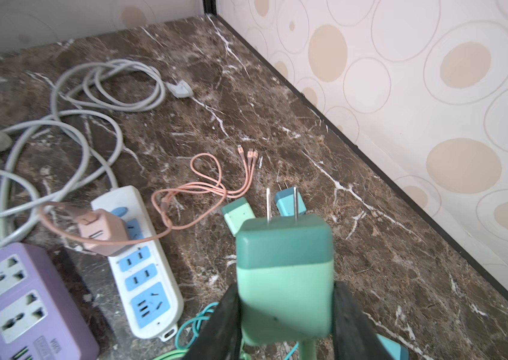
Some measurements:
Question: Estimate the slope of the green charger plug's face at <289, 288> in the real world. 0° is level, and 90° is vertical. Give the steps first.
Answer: Normal (right, down, forward): (-0.12, 0.01, -0.99)
Up: (0.05, -0.48, -0.87)
Result: 31°.

